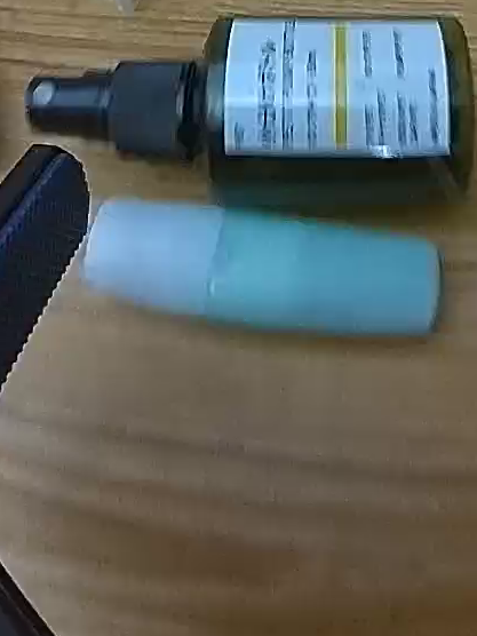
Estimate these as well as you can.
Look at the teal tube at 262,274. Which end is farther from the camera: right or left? The left end
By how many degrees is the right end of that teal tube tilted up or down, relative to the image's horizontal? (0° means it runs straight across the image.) Down by 9 degrees
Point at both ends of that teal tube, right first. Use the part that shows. 442,295 and 84,239
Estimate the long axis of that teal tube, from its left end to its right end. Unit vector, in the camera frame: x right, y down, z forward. x=0.97, y=0.16, z=-0.21
